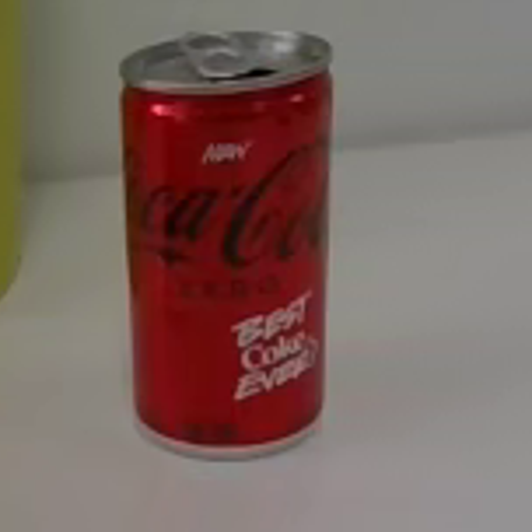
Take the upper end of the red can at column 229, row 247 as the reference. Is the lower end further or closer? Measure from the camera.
Further.
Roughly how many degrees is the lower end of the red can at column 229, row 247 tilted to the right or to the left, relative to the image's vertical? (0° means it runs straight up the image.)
Right by 1°.
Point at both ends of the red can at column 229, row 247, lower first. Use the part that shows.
column 232, row 453 and column 224, row 33
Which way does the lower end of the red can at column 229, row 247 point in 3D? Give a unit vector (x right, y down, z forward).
(0.02, 0.92, 0.39)
